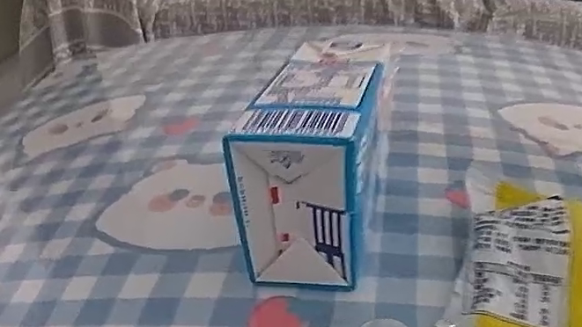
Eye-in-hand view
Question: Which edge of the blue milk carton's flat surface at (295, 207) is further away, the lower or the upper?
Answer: lower

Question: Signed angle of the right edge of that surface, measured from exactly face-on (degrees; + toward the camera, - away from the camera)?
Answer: 15

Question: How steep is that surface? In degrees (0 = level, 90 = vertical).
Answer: 90 deg

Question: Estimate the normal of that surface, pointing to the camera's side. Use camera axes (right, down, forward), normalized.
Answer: (-0.22, 0.49, -0.84)

